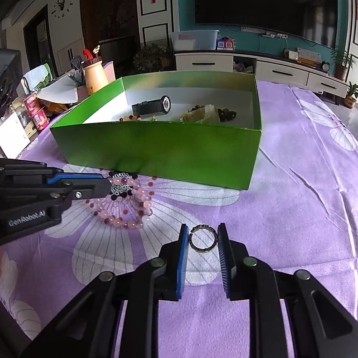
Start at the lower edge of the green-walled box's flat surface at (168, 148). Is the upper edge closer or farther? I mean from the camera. Closer
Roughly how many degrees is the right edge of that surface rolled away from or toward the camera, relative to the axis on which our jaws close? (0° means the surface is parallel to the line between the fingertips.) Toward by 12 degrees
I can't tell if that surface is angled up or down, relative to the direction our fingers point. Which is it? Down
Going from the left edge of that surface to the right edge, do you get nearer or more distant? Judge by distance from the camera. Nearer
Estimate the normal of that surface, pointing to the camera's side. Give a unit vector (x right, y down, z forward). x=-0.30, y=0.74, z=-0.61
